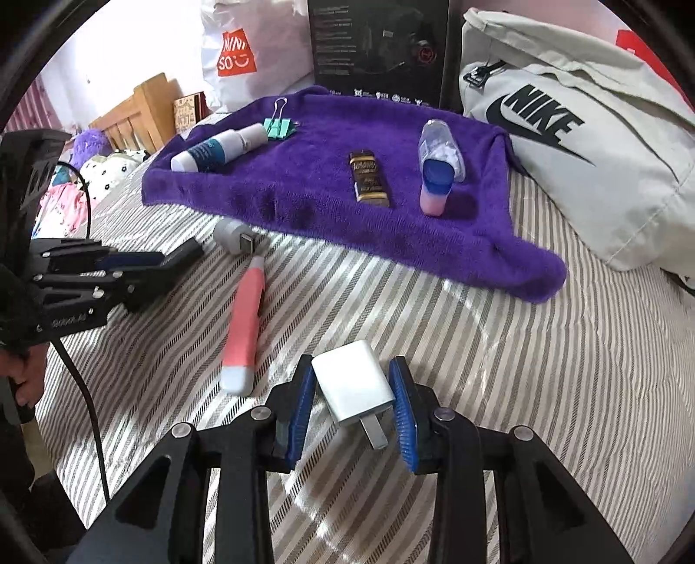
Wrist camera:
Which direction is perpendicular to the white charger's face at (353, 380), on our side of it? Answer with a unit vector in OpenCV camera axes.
(-0.06, -0.58, -0.81)
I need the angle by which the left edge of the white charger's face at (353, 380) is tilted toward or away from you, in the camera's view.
3° away.
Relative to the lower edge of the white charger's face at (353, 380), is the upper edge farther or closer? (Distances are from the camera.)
Farther.
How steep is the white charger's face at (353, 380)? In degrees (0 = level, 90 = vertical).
1°.
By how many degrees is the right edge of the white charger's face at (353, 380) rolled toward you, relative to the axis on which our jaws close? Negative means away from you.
3
